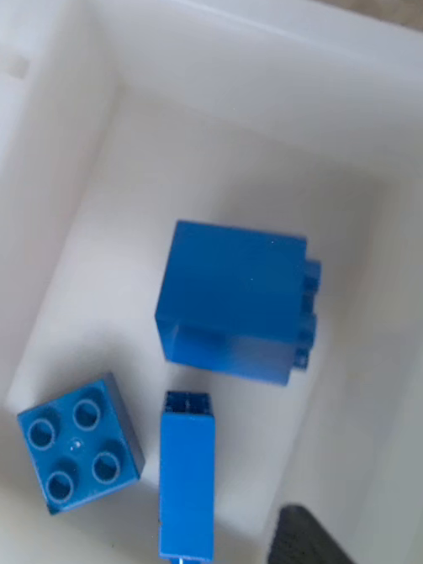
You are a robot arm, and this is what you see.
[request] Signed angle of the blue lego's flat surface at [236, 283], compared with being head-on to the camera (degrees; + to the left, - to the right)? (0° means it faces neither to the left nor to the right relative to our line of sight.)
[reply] 1
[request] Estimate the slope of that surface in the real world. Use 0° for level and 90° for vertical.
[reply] 19 degrees
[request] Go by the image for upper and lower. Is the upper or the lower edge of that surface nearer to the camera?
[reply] lower
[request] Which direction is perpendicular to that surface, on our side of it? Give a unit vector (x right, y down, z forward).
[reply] (-0.06, -0.35, -0.94)
